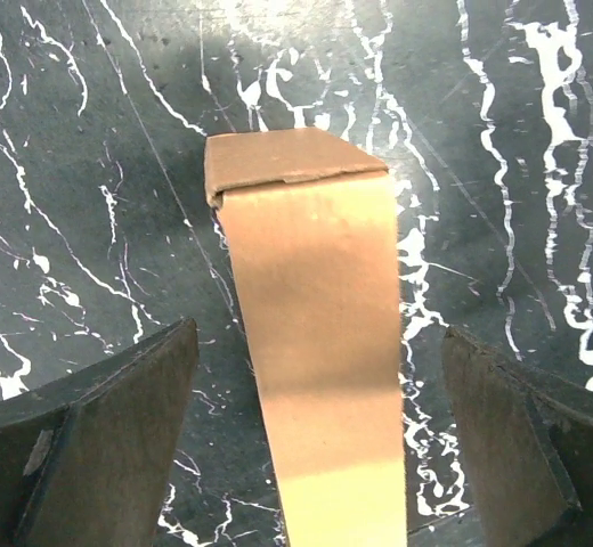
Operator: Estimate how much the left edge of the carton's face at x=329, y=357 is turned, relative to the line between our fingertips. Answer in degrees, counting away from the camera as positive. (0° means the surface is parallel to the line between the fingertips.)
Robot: -9
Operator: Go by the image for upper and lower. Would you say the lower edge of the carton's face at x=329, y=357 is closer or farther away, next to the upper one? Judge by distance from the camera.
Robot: farther away
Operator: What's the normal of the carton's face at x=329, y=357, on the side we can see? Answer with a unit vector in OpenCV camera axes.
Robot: [0.09, 0.42, -0.90]
